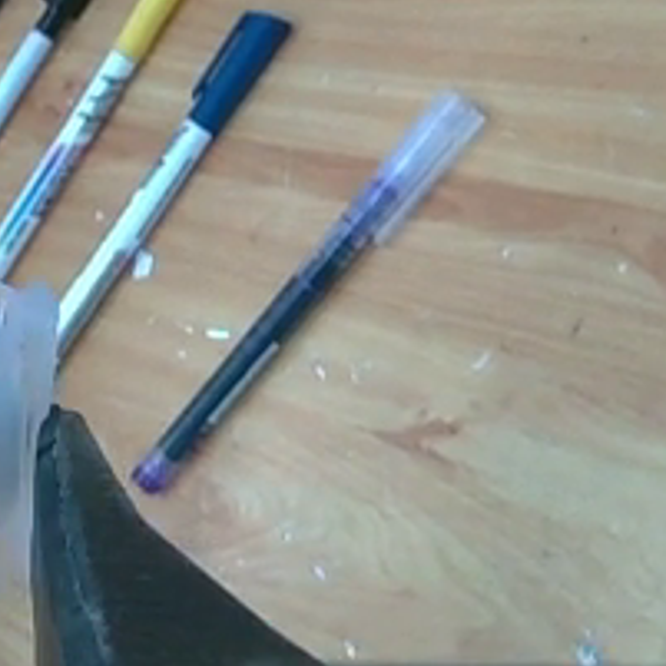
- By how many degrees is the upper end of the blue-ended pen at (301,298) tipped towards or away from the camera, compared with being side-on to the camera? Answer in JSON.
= {"direction": "towards", "degrees": 6}
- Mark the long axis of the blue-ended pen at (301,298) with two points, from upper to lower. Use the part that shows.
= (468,101) and (141,486)
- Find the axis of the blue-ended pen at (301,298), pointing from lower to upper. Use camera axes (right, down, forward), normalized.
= (0.64, -0.76, -0.10)
